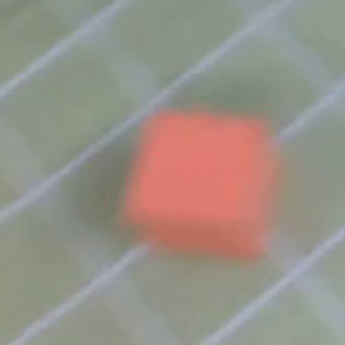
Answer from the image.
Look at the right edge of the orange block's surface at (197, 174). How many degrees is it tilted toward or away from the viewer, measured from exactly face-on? toward by 14 degrees
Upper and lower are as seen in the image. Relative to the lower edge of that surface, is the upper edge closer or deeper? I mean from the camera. deeper
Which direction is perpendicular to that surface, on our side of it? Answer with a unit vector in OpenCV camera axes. [-0.25, -0.36, -0.90]
